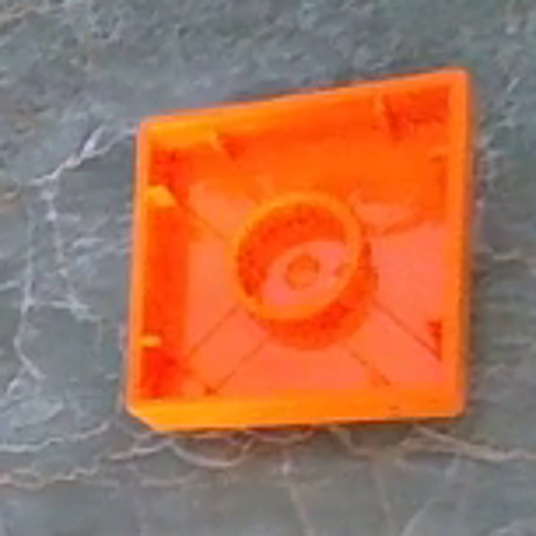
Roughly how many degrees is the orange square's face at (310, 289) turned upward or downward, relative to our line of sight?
Up by 16 degrees
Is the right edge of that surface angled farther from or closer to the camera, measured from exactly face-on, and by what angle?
Closer by 9 degrees
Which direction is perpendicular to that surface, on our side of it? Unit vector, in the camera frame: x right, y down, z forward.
(-0.17, -0.29, -0.94)
